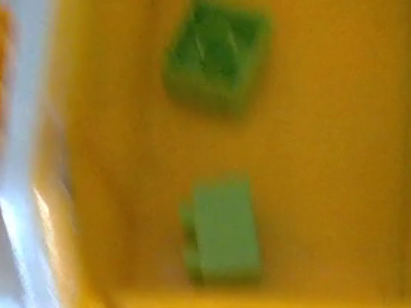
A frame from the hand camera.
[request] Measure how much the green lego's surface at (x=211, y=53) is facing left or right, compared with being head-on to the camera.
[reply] 5 degrees left
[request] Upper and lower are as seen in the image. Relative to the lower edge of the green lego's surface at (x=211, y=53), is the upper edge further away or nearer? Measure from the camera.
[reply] further away
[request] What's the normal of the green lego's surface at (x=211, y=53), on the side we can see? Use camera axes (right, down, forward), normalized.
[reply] [-0.09, -0.40, -0.91]
